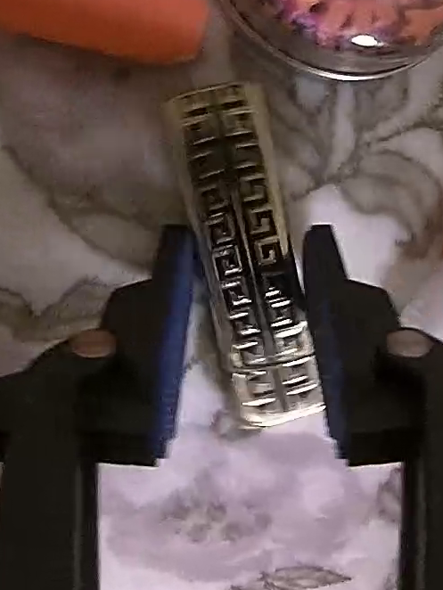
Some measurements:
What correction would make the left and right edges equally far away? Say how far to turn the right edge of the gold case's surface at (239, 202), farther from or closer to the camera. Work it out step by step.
Normal (right, down, forward): [0.08, 0.18, -0.98]
Result: Turn it 6 degrees closer to the camera.
